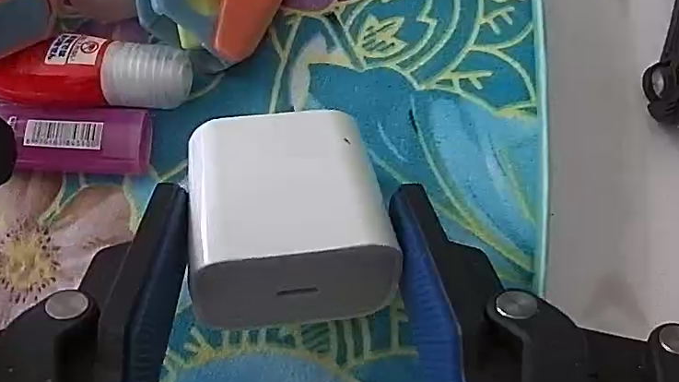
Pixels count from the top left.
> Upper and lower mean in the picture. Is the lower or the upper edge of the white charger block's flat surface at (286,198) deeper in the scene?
The upper edge.
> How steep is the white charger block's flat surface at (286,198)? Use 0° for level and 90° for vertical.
28 deg.
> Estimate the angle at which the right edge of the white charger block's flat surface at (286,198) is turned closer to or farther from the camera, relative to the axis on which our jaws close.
2 deg closer to the camera.
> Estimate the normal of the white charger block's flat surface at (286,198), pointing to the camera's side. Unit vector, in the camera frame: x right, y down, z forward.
x=0.03, y=-0.67, z=-0.74
